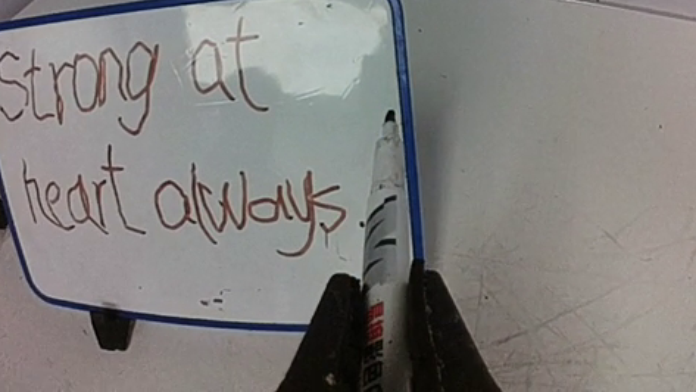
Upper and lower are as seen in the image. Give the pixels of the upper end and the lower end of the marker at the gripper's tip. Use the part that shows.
column 390, row 111 and column 382, row 391

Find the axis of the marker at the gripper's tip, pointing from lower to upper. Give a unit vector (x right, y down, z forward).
(0.08, -0.62, 0.78)

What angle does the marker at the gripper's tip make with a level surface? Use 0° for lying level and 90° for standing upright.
18°

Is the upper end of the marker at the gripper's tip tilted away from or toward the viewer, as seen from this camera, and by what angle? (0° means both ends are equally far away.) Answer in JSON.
{"direction": "away", "degrees": 50}

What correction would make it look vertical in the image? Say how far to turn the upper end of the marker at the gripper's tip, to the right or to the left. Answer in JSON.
{"turn": "left", "degrees": 2}

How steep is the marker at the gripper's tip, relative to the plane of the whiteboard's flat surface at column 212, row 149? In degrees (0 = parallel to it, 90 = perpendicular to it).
76°

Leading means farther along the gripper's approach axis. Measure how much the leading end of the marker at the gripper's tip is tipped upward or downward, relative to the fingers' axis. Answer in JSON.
{"direction": "down", "degrees": 5}

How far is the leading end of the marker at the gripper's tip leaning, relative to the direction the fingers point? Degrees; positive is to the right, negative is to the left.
2

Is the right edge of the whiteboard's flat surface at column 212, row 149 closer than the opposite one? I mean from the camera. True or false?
True

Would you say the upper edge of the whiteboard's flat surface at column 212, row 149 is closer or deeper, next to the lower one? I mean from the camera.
Closer

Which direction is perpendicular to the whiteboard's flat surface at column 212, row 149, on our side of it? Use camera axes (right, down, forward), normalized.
(-0.09, 0.42, -0.91)

